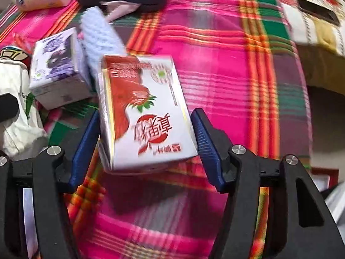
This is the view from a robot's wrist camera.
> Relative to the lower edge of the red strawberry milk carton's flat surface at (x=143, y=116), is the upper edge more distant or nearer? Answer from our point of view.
More distant
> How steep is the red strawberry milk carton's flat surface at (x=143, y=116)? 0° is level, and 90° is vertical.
24°
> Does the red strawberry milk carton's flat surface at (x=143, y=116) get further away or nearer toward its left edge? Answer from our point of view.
Nearer
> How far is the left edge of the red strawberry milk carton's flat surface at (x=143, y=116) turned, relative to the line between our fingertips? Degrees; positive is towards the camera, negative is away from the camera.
15
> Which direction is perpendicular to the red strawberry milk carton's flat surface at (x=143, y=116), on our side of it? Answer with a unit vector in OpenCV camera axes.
x=0.38, y=-0.38, z=-0.84
